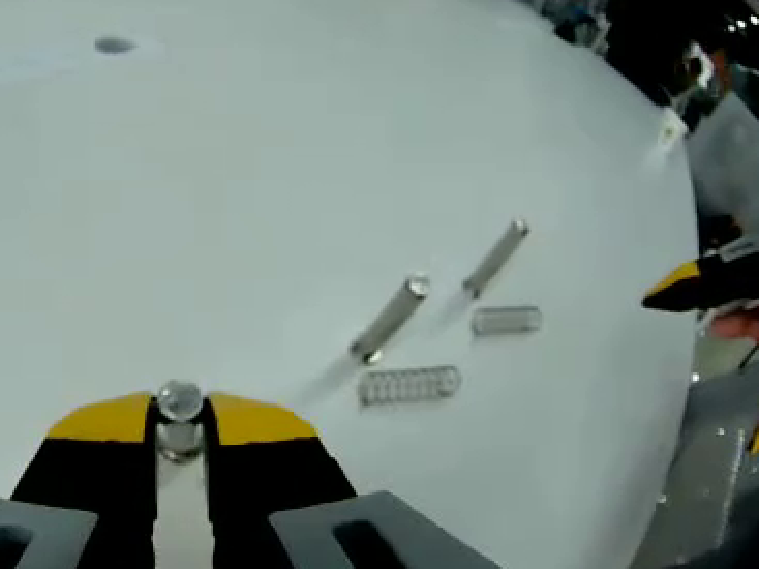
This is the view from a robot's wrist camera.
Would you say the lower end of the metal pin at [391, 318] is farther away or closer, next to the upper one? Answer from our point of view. Farther away
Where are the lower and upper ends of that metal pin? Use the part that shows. [356, 358] and [425, 277]
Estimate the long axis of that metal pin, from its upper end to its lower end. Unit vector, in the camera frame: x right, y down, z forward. [-0.42, 0.57, 0.71]
